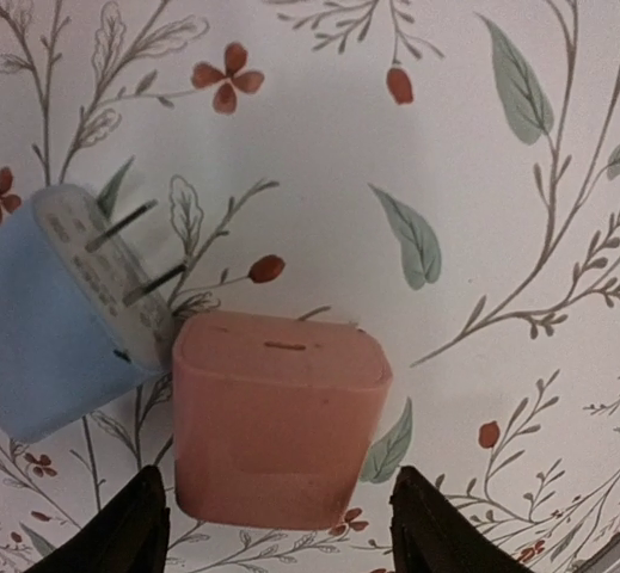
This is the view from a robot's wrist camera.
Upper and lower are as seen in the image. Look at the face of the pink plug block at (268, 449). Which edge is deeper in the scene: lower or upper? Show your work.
Normal (right, down, forward): (0.09, 0.32, -0.94)
Result: lower

